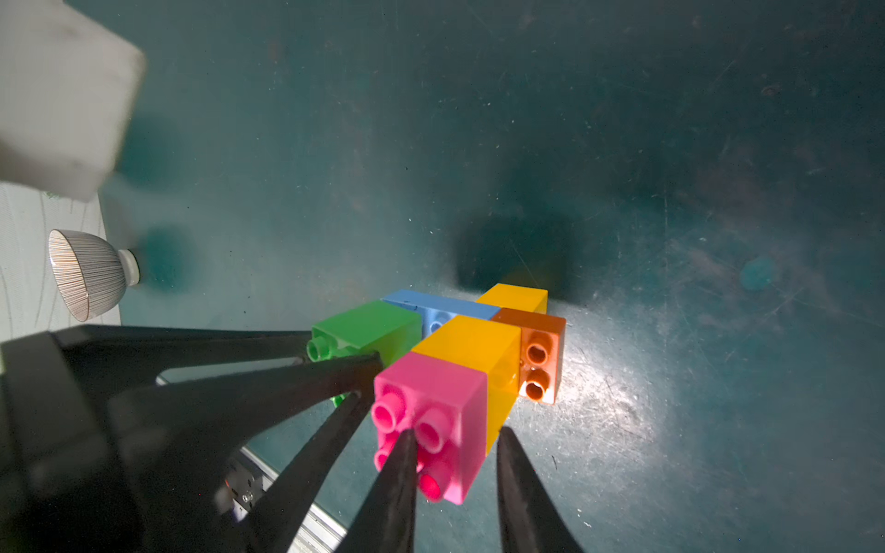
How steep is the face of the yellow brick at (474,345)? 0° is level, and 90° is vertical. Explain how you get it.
Normal (right, down, forward): x=0.01, y=-0.96, z=-0.29
Up: x=-0.46, y=0.20, z=-0.87
Result: 87 degrees

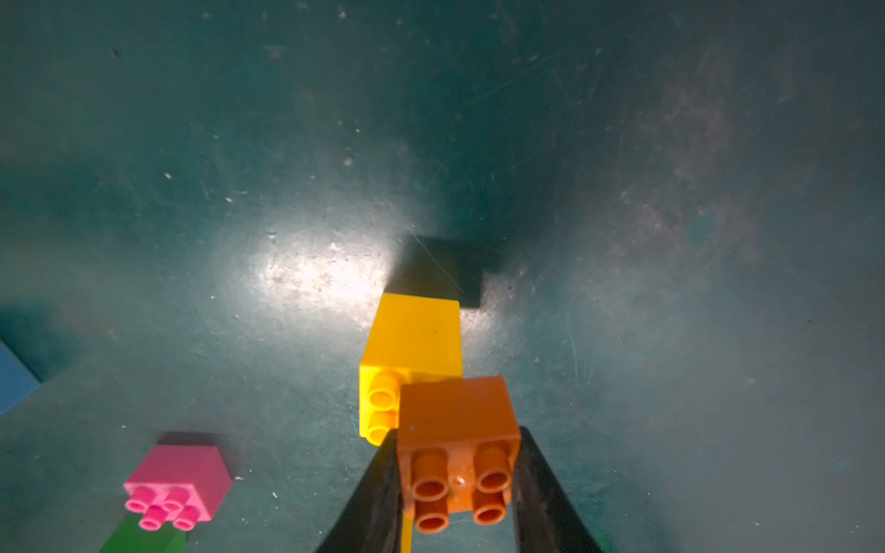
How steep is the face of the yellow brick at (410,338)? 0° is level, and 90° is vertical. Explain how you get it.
Normal (right, down, forward): x=0.15, y=-0.86, z=-0.49
Up: x=0.00, y=0.48, z=-0.88
Result: 89 degrees

